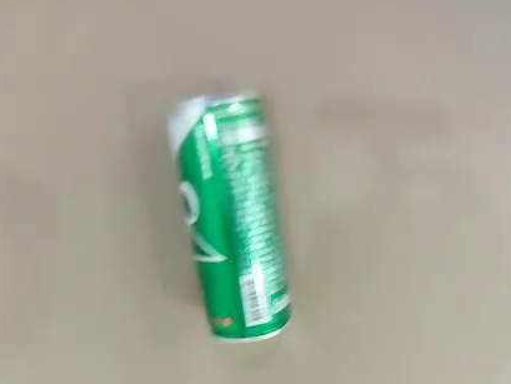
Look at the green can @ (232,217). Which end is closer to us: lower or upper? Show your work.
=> Ends: upper (208,95); lower (251,340)
Axis, lower to upper (right, down, forward): x=-0.16, y=-0.98, z=-0.14
Result: the upper end
